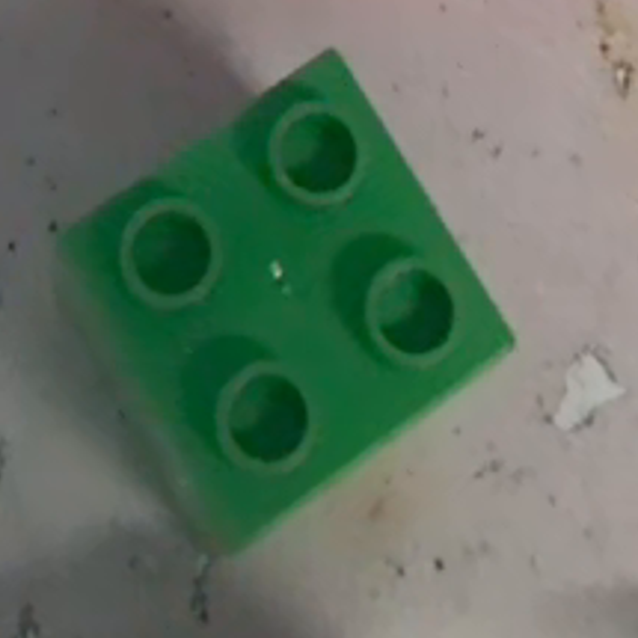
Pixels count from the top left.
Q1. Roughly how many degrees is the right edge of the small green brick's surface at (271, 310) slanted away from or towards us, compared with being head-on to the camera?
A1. away by 7°

